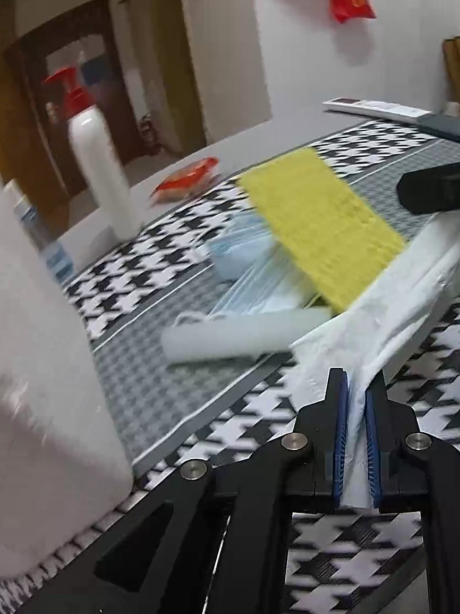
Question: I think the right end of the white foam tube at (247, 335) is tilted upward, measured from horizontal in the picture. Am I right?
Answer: Yes.

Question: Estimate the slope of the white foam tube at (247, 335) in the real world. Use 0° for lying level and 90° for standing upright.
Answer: 4 degrees.

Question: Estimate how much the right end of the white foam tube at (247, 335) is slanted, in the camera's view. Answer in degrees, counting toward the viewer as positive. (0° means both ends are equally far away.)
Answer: 22

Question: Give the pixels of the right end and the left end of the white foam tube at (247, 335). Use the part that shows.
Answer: (332, 320) and (162, 348)

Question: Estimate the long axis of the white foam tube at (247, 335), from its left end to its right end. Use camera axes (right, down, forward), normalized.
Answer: x=0.91, y=-0.17, z=-0.39

